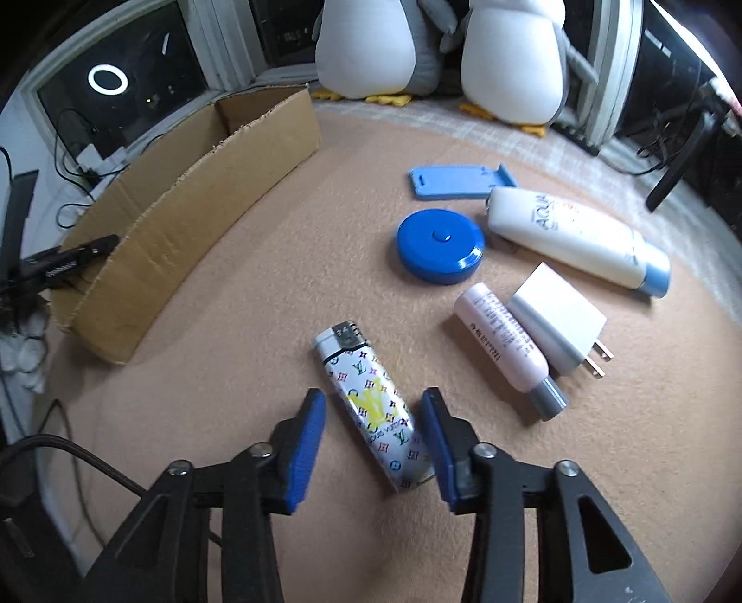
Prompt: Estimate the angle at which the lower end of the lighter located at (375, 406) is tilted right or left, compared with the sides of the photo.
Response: right by 28 degrees

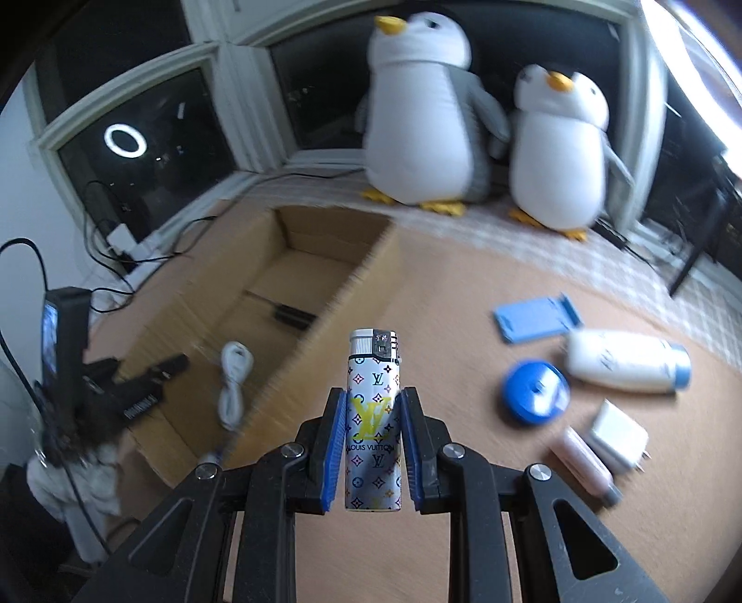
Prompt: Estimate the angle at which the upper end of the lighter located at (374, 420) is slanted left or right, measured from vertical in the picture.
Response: right by 1 degree

